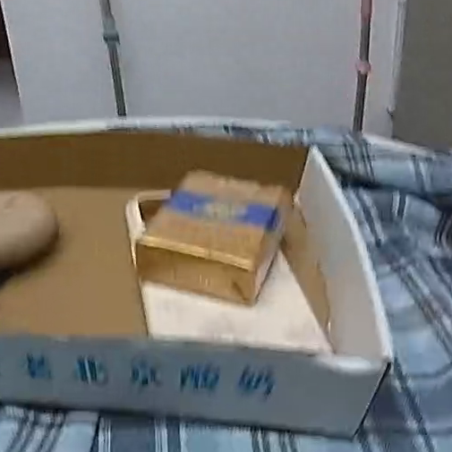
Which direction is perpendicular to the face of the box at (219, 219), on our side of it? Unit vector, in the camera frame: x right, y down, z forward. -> [0.07, -0.88, -0.47]
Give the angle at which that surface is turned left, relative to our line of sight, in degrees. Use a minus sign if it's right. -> -7
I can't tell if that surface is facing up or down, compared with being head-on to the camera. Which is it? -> up
